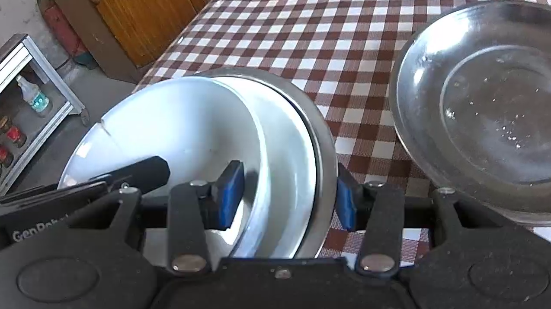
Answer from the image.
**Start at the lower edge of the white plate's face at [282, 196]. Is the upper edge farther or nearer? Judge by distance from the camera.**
Farther.

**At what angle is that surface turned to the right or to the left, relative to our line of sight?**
To the left by 16°.

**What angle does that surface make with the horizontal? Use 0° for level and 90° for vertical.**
13°.

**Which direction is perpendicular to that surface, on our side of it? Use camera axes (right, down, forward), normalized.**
[-0.28, -0.36, -0.89]

